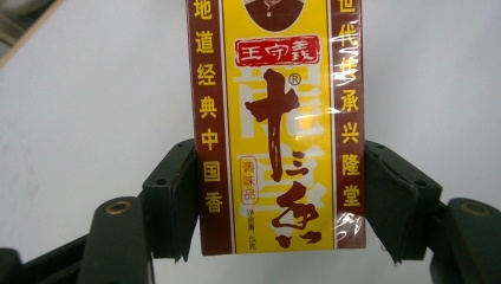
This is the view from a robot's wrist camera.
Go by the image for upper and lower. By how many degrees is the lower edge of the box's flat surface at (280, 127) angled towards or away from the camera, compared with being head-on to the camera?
3° away from the camera
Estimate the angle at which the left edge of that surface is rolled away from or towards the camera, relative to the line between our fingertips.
0°
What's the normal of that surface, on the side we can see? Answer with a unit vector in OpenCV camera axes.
x=0.01, y=0.11, z=-0.99
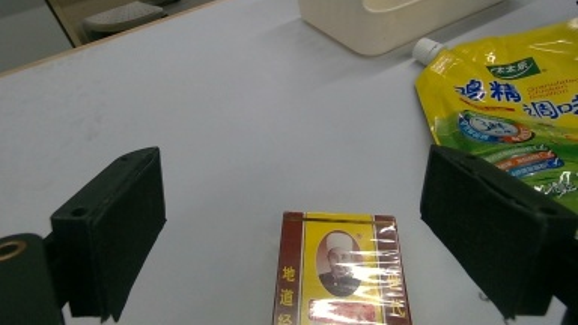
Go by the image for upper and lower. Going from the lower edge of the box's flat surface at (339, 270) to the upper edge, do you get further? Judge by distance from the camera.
Yes
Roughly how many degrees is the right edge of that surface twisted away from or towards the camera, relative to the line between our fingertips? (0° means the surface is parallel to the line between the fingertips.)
6° towards the camera
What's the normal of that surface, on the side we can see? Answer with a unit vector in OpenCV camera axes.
x=-0.05, y=-0.65, z=-0.76
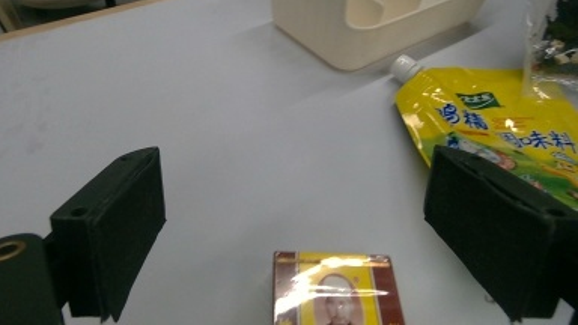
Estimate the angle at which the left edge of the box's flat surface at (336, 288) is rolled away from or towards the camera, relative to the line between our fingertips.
2° towards the camera
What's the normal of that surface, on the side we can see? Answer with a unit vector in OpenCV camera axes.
x=0.09, y=-0.63, z=-0.77
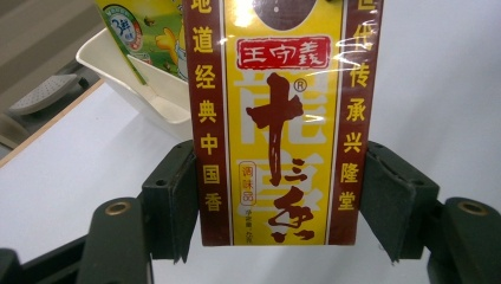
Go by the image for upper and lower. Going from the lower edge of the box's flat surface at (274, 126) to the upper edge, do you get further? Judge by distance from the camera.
No
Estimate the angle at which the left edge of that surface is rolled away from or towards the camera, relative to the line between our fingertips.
0°
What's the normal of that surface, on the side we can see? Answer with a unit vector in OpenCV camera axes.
x=0.00, y=0.22, z=-0.98
